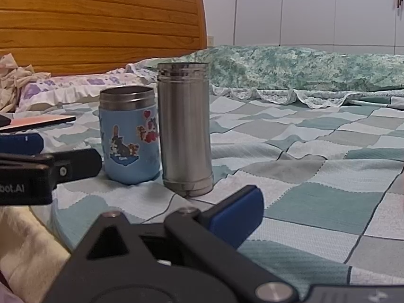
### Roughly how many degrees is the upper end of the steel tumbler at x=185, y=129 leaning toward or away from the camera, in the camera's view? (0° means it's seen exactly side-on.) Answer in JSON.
{"direction": "toward", "degrees": 9}

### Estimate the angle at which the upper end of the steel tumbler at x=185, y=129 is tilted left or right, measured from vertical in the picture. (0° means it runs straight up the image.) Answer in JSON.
{"direction": "left", "degrees": 4}

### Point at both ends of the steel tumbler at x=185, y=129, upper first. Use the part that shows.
x=183, y=62 and x=192, y=196

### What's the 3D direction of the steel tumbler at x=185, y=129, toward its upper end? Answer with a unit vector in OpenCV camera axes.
x=-0.07, y=-0.97, z=-0.22

